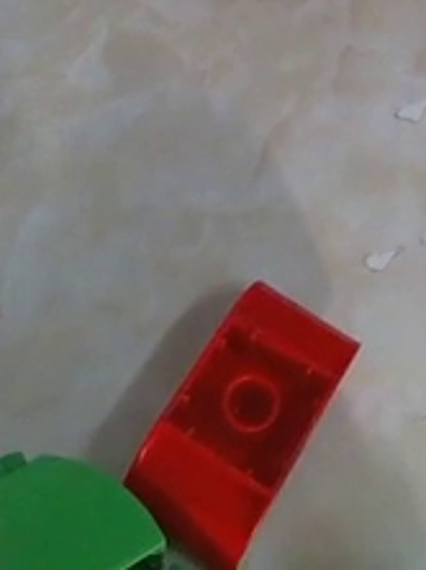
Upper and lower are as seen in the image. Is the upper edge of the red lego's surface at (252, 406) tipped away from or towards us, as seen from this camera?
Away from us
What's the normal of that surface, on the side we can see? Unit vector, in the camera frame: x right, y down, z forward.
(0.07, -0.41, -0.91)
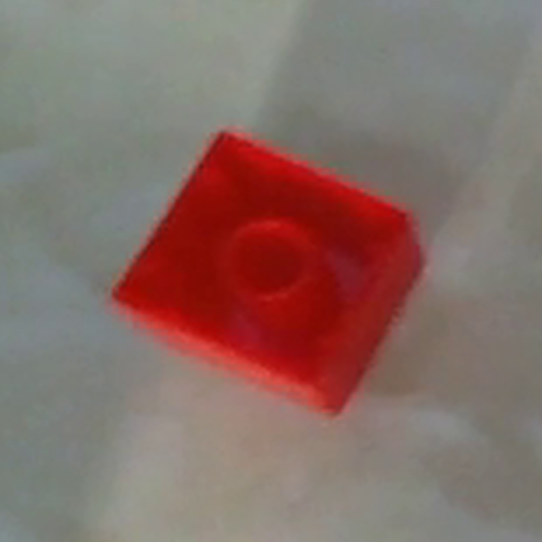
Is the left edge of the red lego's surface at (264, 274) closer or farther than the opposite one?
Farther
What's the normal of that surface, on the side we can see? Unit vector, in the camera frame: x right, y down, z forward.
(-0.18, -0.31, -0.93)
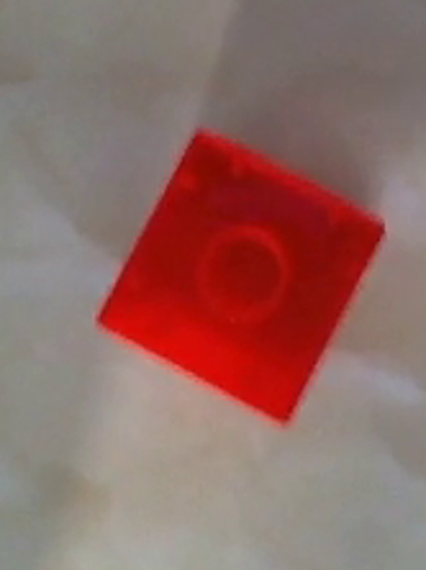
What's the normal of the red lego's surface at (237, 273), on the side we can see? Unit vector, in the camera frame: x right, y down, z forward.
(-0.16, 0.14, -0.98)
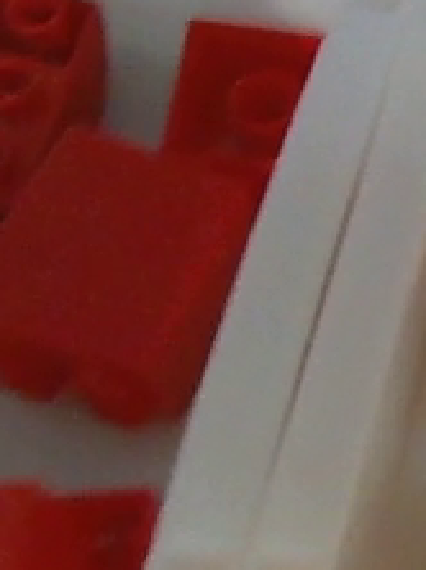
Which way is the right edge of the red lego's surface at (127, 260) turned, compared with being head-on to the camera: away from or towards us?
Towards us
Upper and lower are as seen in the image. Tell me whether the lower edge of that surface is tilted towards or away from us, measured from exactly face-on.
Towards us
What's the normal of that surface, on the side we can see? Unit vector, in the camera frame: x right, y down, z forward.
(-0.16, -0.37, -0.91)
